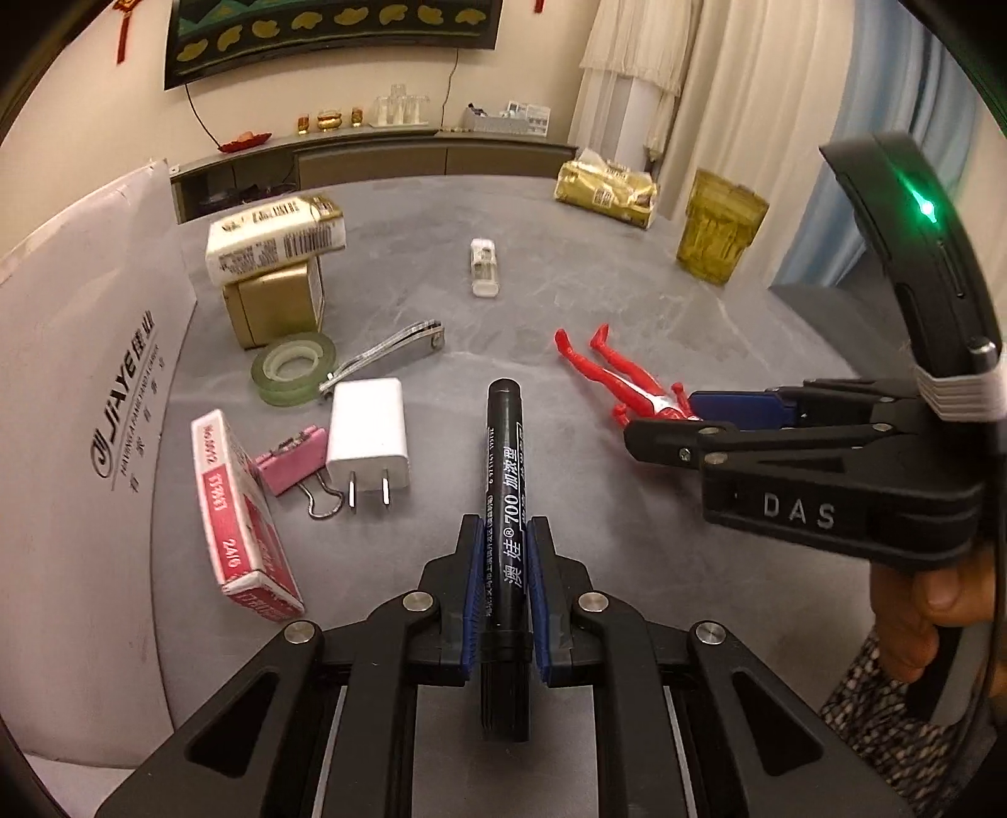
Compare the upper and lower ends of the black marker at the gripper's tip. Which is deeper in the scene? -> The upper end.
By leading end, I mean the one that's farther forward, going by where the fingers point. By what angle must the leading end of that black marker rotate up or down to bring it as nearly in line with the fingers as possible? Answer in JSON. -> {"turn": "down", "degrees": 34}
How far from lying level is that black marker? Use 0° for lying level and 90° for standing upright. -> 0 deg.
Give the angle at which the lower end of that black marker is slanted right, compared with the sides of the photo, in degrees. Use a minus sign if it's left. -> 0
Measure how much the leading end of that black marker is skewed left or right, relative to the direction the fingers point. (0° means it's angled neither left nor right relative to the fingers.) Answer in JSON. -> {"direction": "none", "degrees": 0}
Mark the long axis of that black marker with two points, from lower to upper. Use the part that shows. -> 507,741 and 504,379
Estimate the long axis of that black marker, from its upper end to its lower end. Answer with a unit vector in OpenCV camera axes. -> x=0.00, y=0.73, z=-0.69
